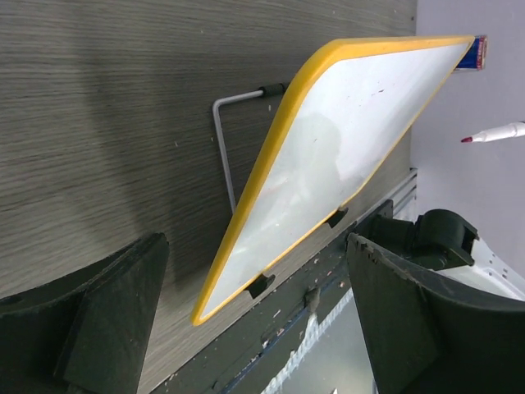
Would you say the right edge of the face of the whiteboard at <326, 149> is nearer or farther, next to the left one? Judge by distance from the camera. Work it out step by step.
Normal (right, down, forward): (0.71, 0.64, -0.30)
Result: farther

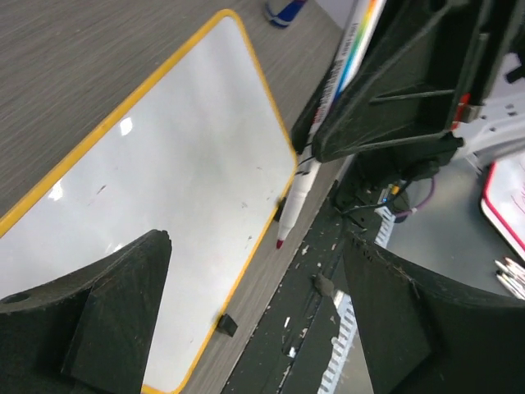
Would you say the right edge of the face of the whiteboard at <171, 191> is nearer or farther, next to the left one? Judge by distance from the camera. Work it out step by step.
Normal (right, down, forward): (0.83, 0.11, -0.55)
Result: farther

